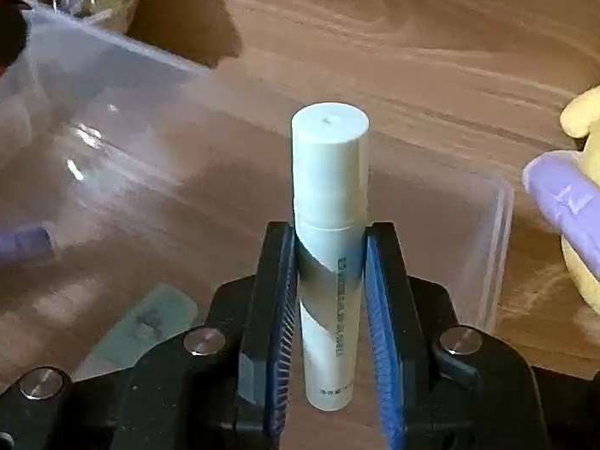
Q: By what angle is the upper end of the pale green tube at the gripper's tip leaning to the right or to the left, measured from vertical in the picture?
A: 0°
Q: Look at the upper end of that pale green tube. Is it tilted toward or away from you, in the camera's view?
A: toward me
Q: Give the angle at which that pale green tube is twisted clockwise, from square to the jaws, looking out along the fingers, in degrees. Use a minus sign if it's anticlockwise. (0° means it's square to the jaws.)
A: -1
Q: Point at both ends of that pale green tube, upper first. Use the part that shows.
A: [330, 103] and [332, 411]
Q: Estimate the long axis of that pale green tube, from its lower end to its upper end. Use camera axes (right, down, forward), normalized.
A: [-0.04, -0.81, -0.59]
